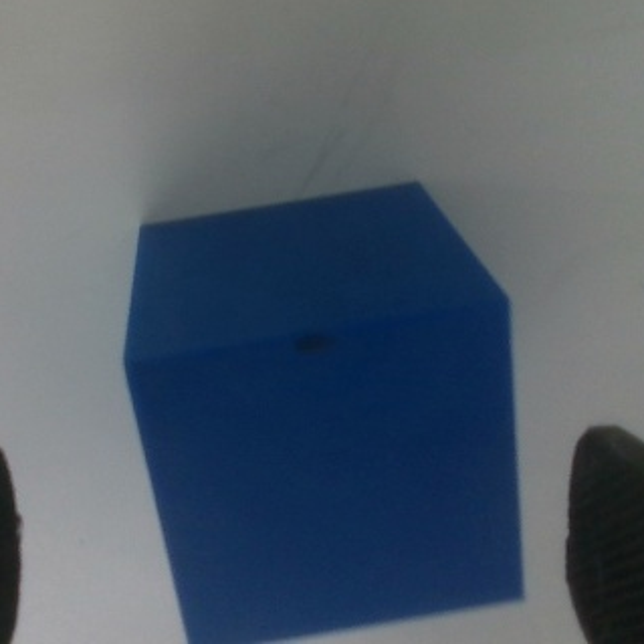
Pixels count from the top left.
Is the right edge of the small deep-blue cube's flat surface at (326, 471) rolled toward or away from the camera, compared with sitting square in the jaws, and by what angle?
Away by 4°
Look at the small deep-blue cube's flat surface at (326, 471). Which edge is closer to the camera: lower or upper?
Upper
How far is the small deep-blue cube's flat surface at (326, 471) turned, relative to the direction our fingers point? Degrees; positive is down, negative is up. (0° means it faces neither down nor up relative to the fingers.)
3
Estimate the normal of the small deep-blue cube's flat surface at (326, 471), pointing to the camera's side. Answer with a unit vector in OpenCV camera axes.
(0.13, 0.44, -0.89)
